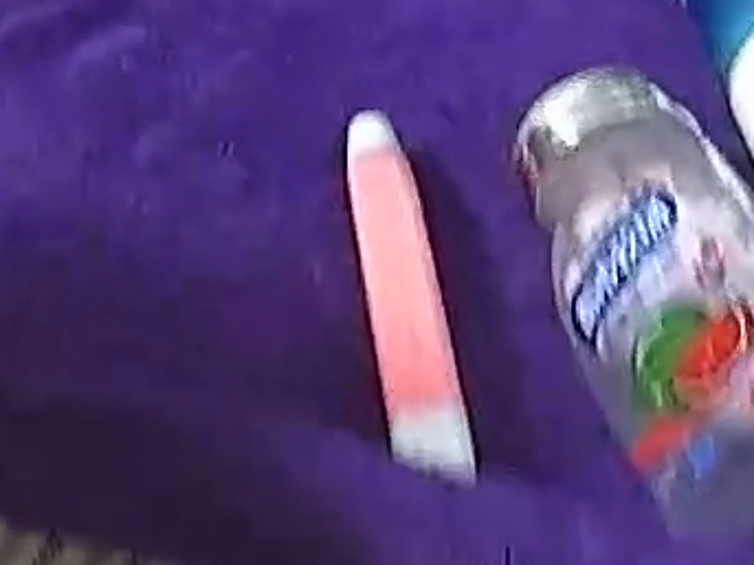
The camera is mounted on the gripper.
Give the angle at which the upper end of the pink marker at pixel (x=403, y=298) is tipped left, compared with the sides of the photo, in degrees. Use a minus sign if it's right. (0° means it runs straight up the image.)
10
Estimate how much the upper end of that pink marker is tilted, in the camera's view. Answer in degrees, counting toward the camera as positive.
-43
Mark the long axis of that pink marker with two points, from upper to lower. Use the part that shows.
(x=370, y=111) and (x=436, y=486)
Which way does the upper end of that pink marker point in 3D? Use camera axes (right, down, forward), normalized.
[-0.11, -0.72, 0.69]
